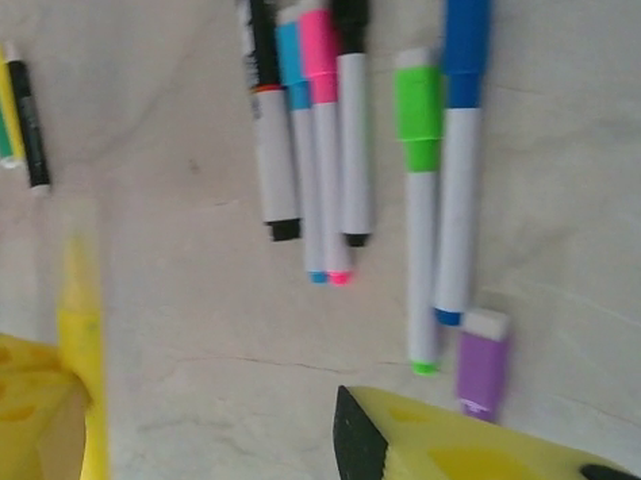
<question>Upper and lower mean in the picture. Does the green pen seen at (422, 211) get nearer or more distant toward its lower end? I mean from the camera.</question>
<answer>More distant</answer>
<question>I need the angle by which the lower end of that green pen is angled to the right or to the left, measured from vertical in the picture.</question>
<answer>0 degrees</answer>
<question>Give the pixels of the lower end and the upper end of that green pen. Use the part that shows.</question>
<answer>(422, 374) and (420, 48)</answer>
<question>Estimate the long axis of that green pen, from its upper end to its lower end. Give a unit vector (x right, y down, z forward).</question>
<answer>(0.04, 0.96, 0.27)</answer>
